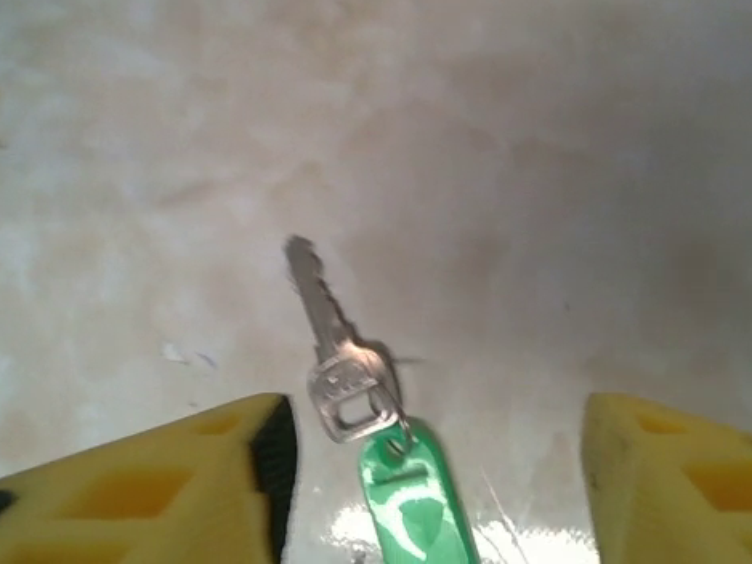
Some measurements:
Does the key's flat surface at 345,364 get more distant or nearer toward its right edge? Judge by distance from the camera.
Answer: nearer
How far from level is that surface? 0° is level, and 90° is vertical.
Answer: 2°
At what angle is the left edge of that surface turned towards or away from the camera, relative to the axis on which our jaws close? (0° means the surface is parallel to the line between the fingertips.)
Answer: 26° away from the camera
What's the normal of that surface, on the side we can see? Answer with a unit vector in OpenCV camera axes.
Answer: (-0.52, 0.05, -0.86)
